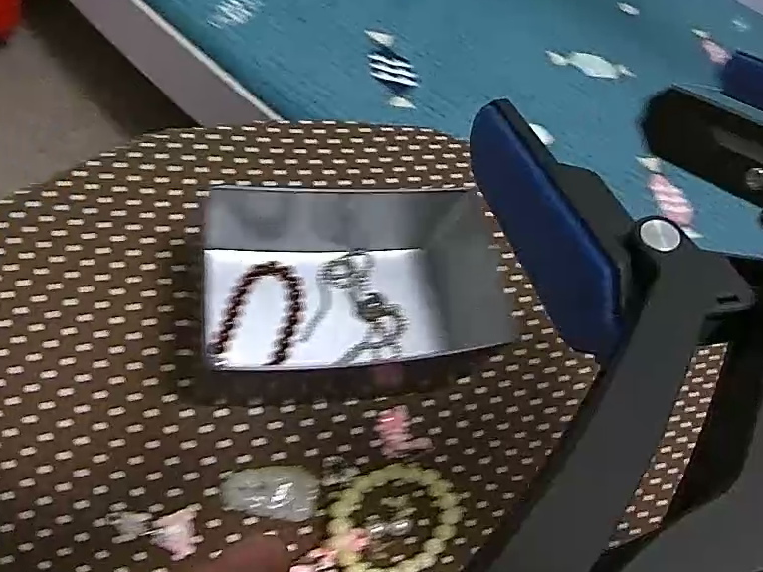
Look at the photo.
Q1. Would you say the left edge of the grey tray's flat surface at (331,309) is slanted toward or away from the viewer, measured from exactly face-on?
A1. Toward.

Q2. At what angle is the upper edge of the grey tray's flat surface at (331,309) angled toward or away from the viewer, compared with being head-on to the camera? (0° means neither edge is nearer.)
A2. 22° away.

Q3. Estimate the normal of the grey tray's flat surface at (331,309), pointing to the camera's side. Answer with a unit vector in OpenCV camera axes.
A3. (0.34, -0.41, -0.85)

